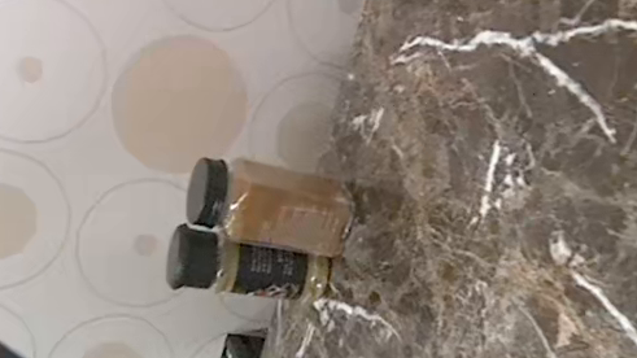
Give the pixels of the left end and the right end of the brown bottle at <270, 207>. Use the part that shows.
<187, 191> and <350, 223>
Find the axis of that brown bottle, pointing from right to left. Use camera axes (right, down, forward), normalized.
x=-0.91, y=-0.19, z=-0.36
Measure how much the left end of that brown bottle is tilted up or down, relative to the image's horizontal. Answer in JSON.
{"direction": "up", "degrees": 11}
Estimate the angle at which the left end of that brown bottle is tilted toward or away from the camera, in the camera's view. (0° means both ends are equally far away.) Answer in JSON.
{"direction": "toward", "degrees": 18}
